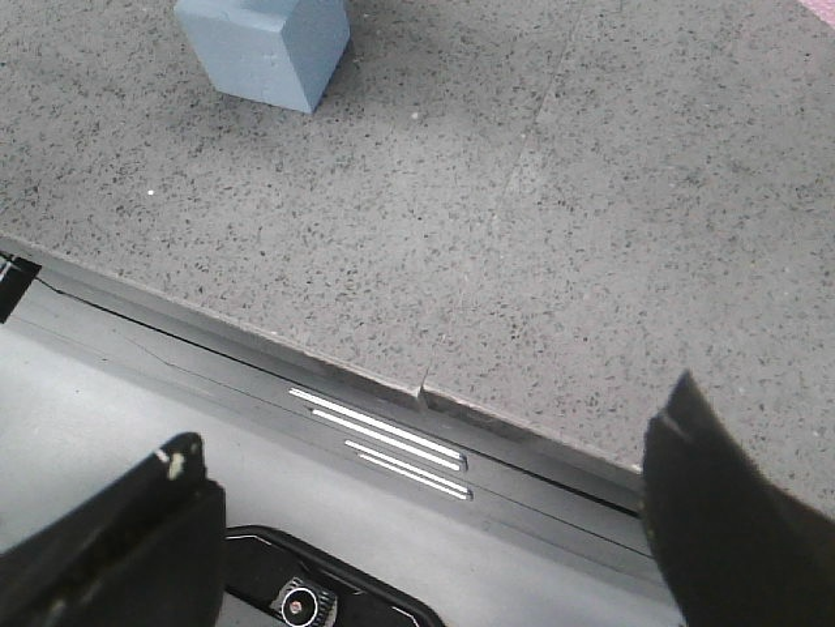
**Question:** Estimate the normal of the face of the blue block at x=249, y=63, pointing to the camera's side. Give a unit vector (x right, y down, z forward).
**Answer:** [-0.34, 0.89, -0.31]

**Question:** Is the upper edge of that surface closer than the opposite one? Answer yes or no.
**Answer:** Yes

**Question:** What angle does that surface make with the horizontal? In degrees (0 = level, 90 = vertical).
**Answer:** 90°

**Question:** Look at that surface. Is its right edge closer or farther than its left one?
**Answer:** Closer

